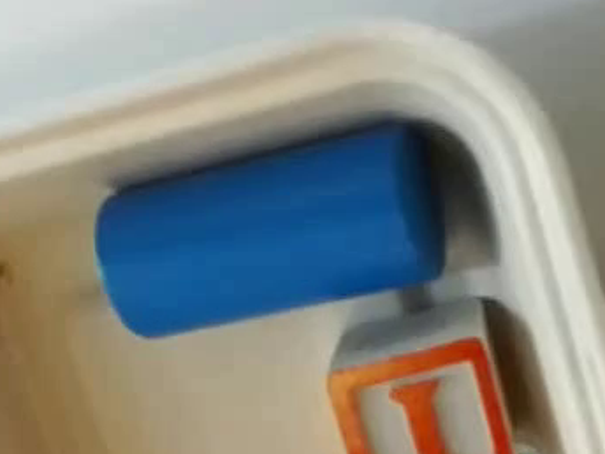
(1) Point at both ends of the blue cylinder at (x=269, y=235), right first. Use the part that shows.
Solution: (x=436, y=198) and (x=100, y=272)
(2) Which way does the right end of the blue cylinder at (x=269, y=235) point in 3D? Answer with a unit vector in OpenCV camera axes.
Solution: (0.93, -0.21, -0.30)
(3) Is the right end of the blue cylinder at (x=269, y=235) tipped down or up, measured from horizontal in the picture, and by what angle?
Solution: Up by 12 degrees.
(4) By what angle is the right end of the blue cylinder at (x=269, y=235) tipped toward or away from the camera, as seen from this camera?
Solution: Toward the camera by 19 degrees.
